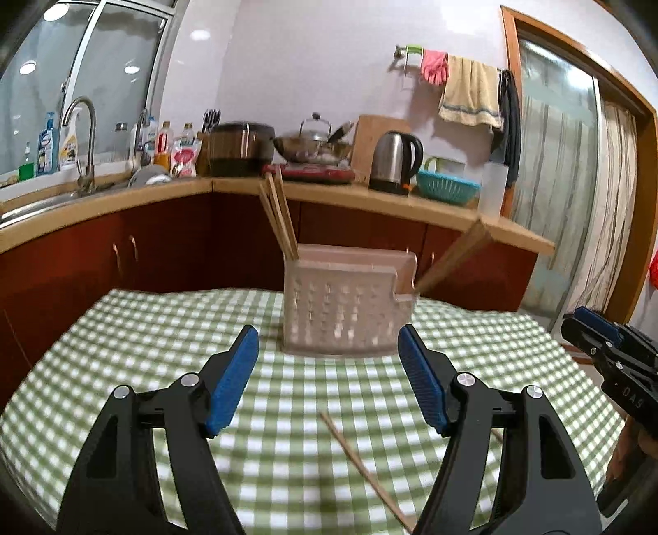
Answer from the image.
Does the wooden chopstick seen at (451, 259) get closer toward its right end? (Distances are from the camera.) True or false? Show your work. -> Ends: right (486, 226); left (415, 291)
Axis, left to right (right, down, forward): [0.55, -0.63, -0.55]
Result: True.
